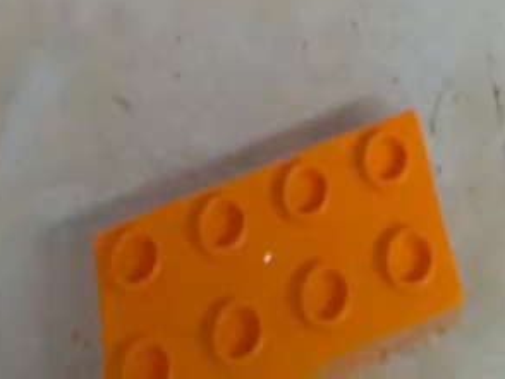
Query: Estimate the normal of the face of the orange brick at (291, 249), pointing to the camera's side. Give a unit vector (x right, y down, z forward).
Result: x=-0.10, y=-0.24, z=-0.96
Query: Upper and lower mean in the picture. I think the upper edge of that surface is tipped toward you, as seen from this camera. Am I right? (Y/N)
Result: N
